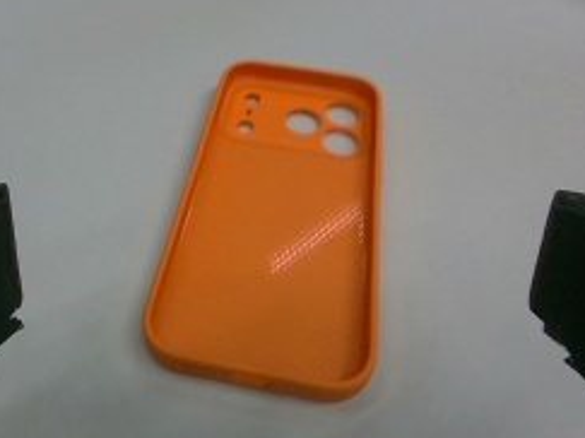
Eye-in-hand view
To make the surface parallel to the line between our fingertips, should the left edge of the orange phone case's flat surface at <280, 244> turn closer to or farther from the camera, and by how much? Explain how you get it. Normal (right, down, forward): x=0.14, y=-0.60, z=-0.78
Line between the fingertips: x=0.99, y=0.00, z=0.12
Result: Turn it farther from the camera by 3 deg
